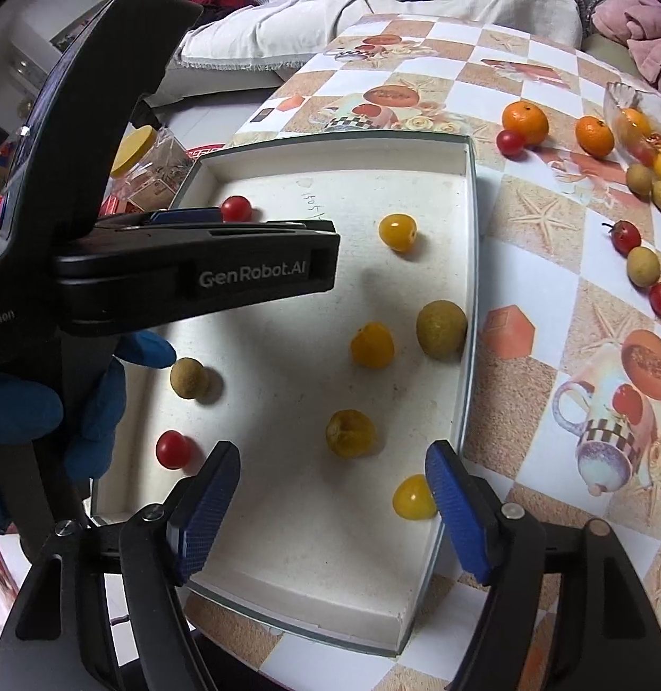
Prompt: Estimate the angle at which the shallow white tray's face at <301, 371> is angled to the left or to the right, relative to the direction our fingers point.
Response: Left by 16 deg.

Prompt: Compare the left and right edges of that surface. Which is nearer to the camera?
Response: Right.

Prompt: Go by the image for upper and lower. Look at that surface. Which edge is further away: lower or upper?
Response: Upper.

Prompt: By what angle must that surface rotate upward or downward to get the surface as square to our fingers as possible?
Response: Turn it down by 28 deg.

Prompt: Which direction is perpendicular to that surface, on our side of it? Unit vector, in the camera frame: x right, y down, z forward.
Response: (-0.25, -0.27, -0.93)

